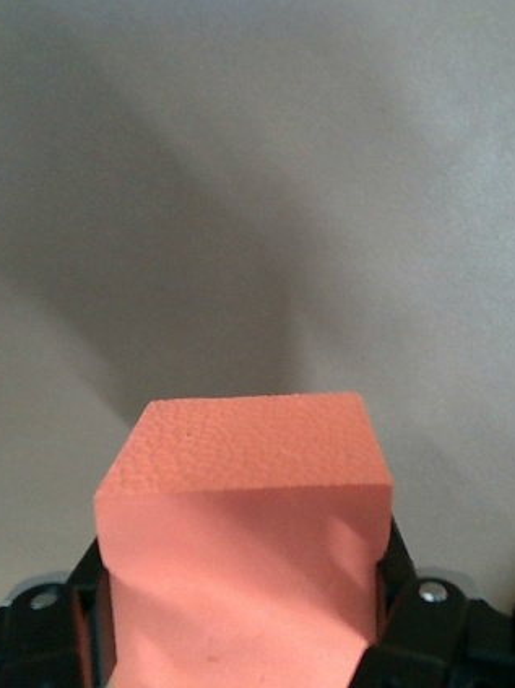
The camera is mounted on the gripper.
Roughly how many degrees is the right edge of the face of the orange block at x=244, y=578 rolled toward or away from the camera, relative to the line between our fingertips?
Away from the camera by 2 deg
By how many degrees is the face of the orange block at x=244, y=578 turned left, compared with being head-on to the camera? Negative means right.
2
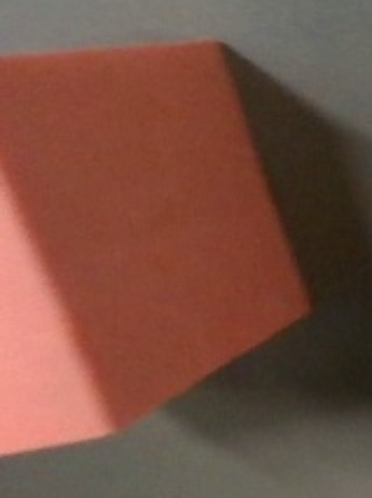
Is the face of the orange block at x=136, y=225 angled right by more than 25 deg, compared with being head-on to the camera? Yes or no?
Yes
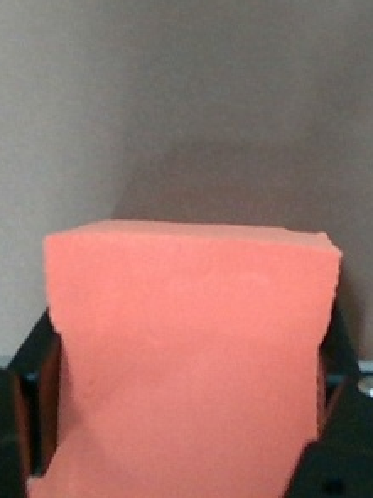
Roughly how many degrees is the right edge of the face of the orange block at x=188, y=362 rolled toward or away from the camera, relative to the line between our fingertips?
Toward the camera by 1 deg
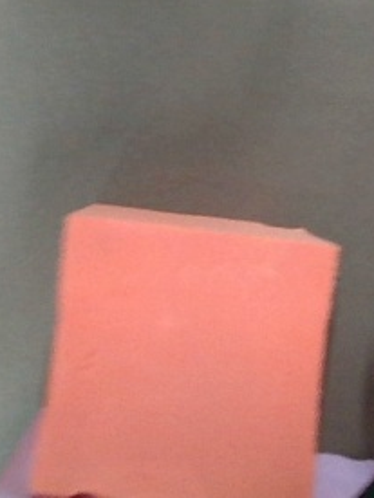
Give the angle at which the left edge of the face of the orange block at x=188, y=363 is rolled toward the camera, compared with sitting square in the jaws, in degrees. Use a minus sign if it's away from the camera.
-10
